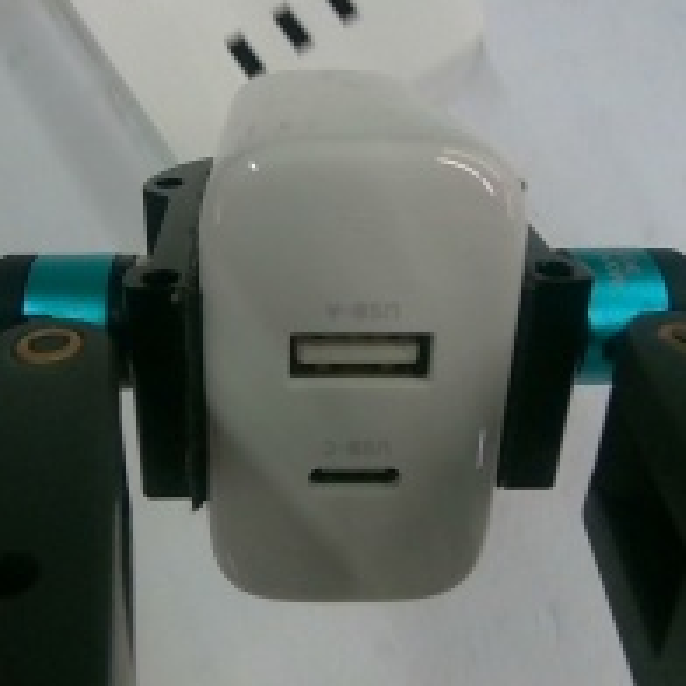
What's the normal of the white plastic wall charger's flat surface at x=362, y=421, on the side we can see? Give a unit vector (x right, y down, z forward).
(0.08, 0.43, -0.90)

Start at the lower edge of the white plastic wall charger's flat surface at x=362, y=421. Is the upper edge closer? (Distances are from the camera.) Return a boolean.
true

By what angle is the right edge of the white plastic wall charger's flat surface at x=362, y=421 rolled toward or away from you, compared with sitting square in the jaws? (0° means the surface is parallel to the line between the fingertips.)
1 degree toward me

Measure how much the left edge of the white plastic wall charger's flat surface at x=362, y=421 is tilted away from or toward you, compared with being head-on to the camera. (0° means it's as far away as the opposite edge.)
6 degrees toward me

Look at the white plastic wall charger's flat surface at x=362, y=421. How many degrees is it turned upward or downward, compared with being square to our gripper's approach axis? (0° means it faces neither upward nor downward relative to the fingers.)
2 degrees downward

